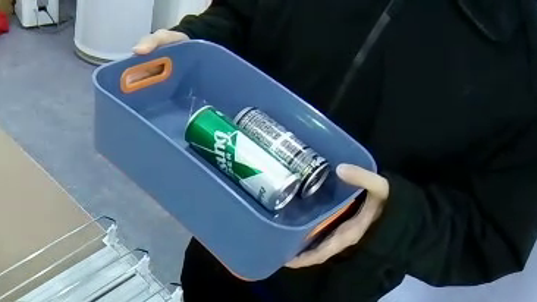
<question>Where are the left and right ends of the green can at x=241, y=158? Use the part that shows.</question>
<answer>x=191, y=116 and x=290, y=201</answer>
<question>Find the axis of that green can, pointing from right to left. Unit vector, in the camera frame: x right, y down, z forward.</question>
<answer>x=-0.72, y=-0.61, z=0.33</answer>
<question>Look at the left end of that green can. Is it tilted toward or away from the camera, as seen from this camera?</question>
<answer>away</answer>
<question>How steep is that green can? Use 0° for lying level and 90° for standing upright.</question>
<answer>2 deg</answer>
